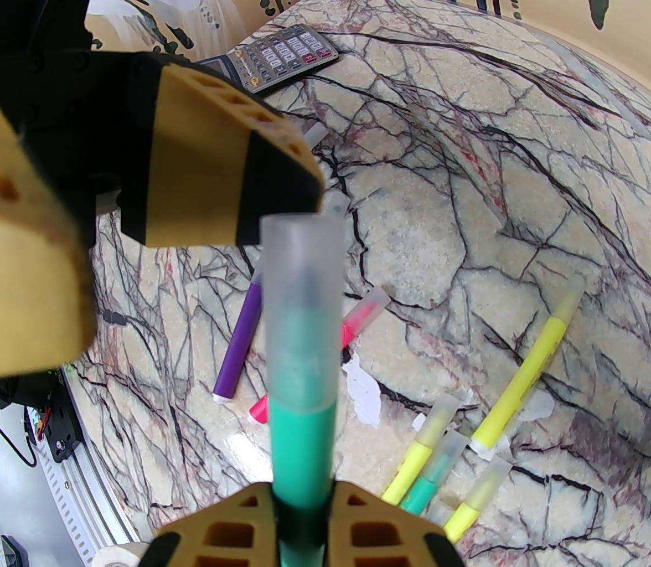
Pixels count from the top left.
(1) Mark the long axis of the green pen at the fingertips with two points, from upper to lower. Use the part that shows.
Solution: <304, 214> and <303, 566>
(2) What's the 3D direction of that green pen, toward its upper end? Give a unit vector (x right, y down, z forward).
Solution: [0.02, -0.97, -0.26]
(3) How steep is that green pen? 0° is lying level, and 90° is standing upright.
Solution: 34°
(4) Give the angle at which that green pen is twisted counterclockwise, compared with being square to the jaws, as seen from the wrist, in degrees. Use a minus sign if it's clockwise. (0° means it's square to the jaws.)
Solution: -1
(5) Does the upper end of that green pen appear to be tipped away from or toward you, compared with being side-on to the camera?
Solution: toward me
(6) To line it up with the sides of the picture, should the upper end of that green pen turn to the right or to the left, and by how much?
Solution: 0°
